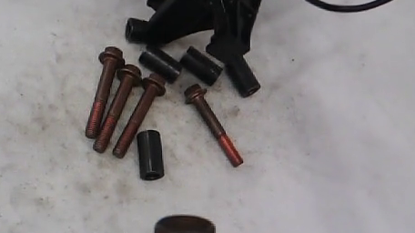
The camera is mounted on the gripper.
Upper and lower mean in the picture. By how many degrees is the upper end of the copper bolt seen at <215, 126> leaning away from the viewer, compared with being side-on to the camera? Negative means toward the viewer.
5
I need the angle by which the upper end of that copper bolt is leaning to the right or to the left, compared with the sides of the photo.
to the left by 32 degrees
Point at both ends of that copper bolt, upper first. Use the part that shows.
<190, 86> and <239, 165>
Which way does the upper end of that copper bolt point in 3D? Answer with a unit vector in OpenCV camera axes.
[-0.53, -0.84, 0.12]
